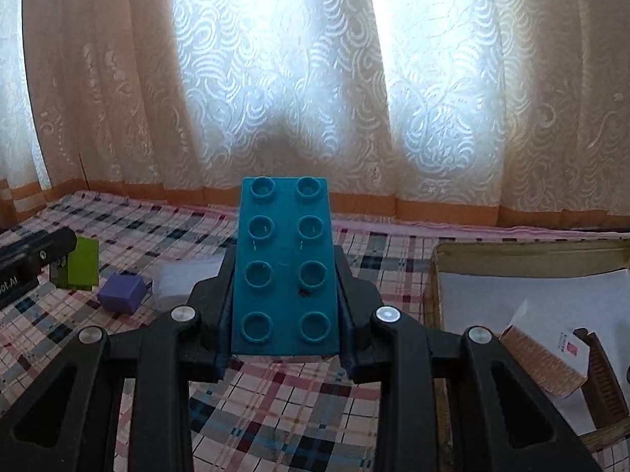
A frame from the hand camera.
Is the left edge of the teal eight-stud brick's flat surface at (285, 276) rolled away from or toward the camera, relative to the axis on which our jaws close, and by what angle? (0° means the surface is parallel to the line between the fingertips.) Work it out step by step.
Normal (right, down, forward): x=0.08, y=-0.42, z=-0.90
Line between the fingertips: x=0.99, y=-0.01, z=0.11
Result: away by 1 degree
